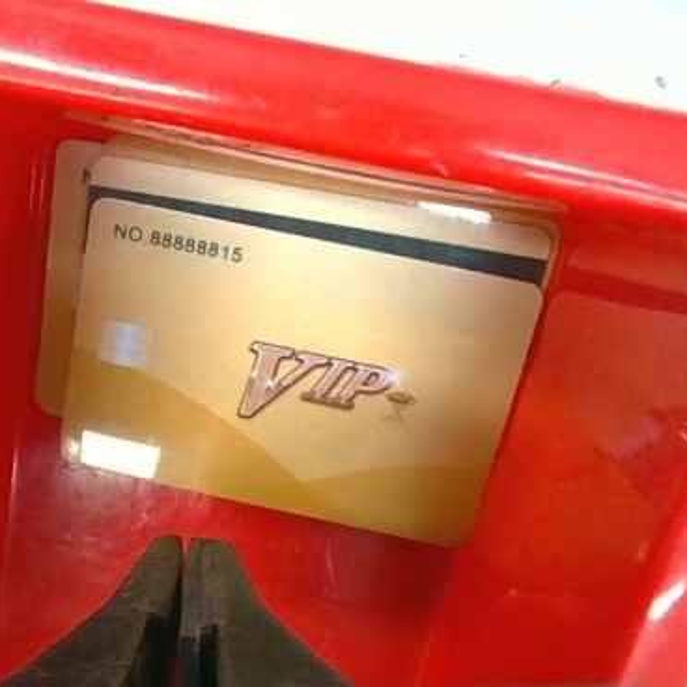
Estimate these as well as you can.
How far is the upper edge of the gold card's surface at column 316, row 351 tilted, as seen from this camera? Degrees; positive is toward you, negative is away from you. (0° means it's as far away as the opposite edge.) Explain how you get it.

Normal (right, down, forward): [0.02, 0.21, -0.98]
Result: 13

